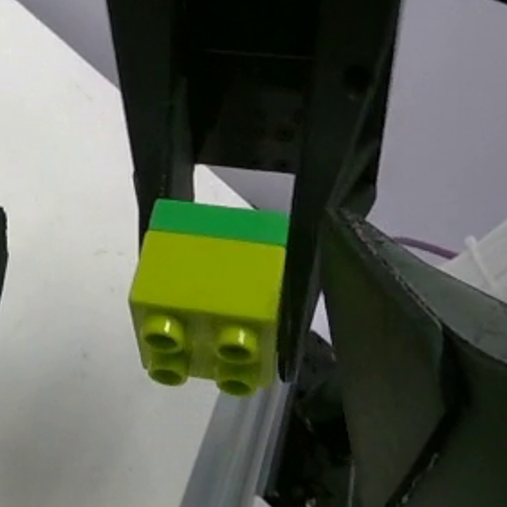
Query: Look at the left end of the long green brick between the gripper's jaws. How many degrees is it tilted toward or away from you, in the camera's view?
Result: 6 degrees away
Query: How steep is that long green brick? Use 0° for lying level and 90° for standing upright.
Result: 37 degrees
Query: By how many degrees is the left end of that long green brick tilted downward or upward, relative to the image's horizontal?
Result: 7 degrees up
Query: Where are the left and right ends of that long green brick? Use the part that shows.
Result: [151, 213] and [287, 229]
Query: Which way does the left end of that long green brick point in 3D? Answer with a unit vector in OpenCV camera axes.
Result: (-0.99, -0.11, 0.05)
